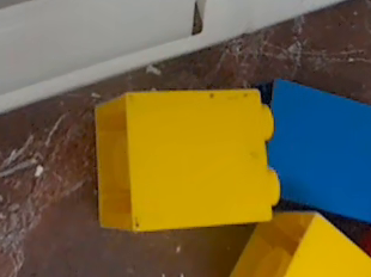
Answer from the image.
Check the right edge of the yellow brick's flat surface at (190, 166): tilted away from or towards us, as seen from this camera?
Away.
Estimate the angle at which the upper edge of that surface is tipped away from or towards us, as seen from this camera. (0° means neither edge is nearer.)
Away by 2 deg.
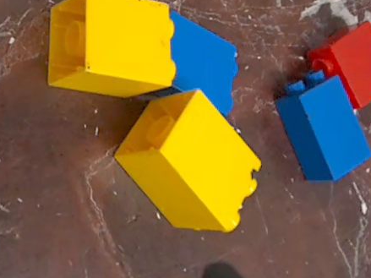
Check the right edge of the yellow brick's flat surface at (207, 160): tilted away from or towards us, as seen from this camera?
Away.
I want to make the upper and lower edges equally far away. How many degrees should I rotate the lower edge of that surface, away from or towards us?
Turn it away from us by 7 deg.
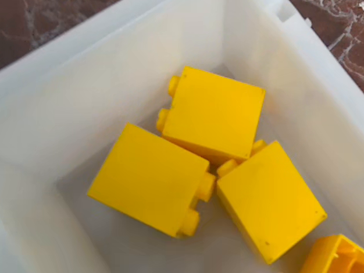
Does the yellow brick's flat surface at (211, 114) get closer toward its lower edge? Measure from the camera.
Yes.
